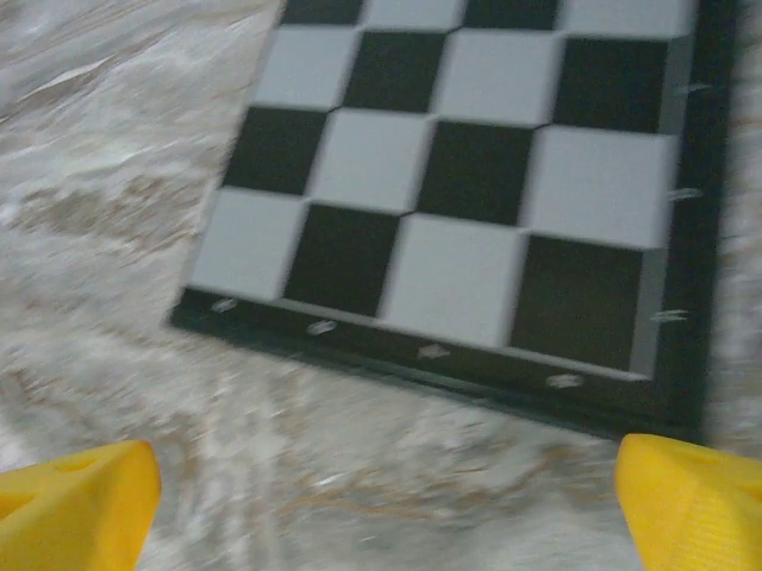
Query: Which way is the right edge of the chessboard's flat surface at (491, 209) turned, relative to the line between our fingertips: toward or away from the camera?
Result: toward
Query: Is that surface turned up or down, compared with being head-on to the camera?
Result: up
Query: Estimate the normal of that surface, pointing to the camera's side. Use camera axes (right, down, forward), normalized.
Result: (-0.22, -0.27, -0.94)
